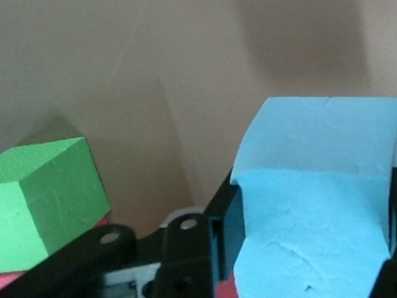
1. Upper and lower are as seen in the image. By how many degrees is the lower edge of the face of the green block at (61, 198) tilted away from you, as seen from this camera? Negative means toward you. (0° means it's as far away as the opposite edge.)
-3
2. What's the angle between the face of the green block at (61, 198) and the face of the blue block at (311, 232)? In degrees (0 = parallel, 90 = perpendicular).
85°
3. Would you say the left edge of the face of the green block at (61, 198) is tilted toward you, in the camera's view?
yes
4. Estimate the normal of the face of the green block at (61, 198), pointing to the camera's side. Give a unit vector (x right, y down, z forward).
x=0.88, y=-0.10, z=-0.46
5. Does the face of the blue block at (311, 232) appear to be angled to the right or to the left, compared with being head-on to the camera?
left
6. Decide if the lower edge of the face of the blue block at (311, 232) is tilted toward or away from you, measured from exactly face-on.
away
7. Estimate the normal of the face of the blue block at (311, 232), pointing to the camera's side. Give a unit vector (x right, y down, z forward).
x=-0.45, y=0.44, z=-0.78
